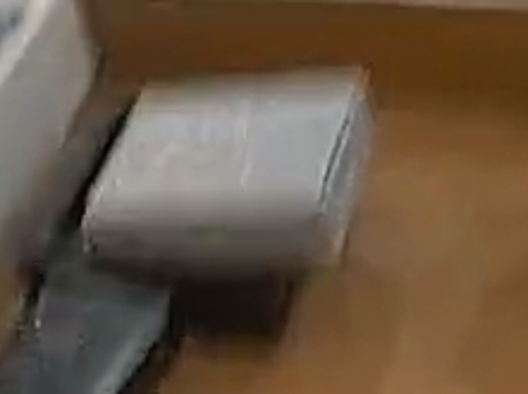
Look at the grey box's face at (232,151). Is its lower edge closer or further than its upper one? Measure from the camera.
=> closer
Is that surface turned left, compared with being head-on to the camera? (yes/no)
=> yes
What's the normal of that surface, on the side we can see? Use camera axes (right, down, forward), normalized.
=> x=-0.29, y=-0.72, z=-0.63
